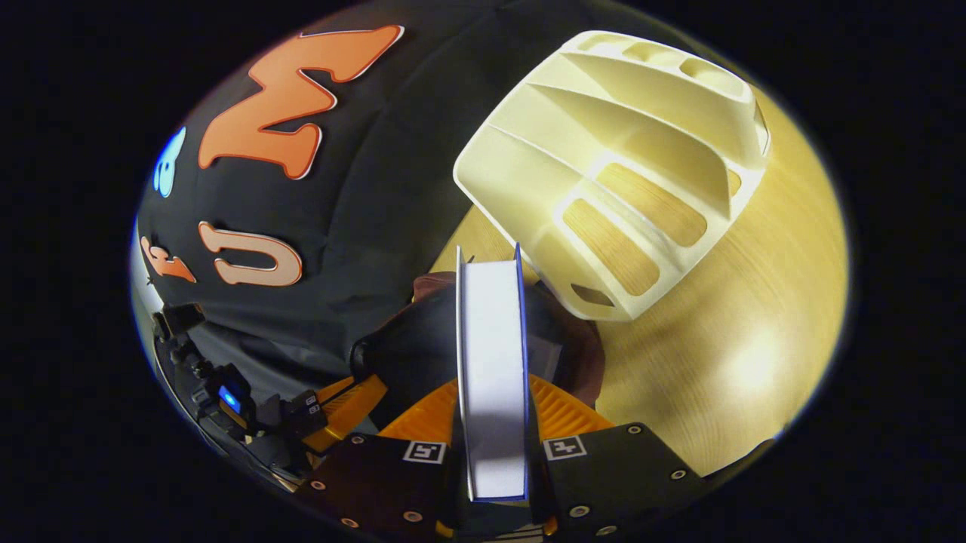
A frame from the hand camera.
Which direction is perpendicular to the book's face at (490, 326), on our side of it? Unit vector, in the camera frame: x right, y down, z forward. x=-0.04, y=-0.36, z=-0.93
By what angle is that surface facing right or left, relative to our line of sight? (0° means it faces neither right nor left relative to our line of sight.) 1 deg left
